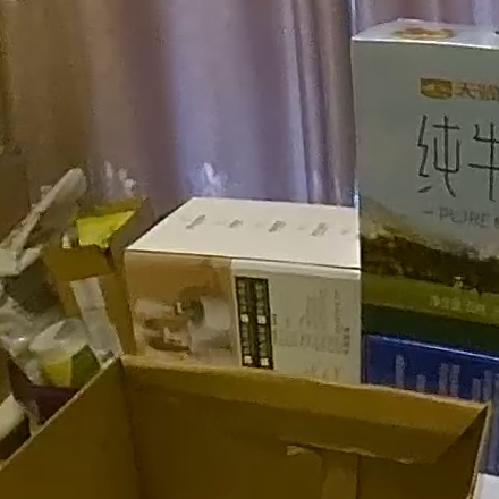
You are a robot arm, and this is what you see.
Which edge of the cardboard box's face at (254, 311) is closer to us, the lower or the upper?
The upper edge
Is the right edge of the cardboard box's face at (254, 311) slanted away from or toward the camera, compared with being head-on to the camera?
Toward the camera
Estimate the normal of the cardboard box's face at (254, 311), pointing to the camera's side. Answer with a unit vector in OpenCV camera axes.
(-0.34, 0.30, -0.89)
